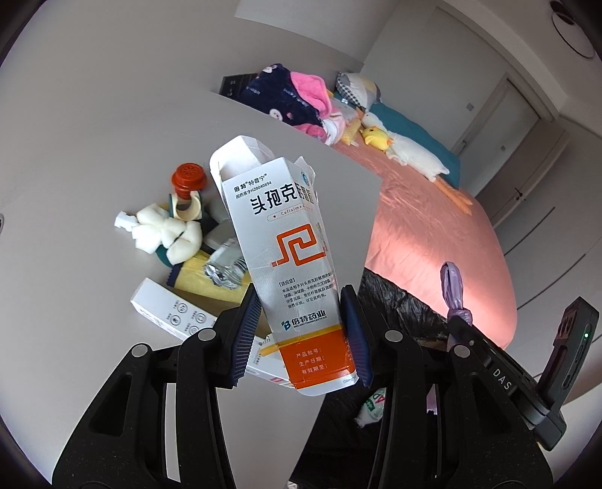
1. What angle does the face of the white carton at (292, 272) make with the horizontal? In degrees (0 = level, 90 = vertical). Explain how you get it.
Normal (right, down, forward): x=-0.04, y=-0.06, z=-1.00
Up: x=0.37, y=-0.57, z=-0.73
Result: 42°
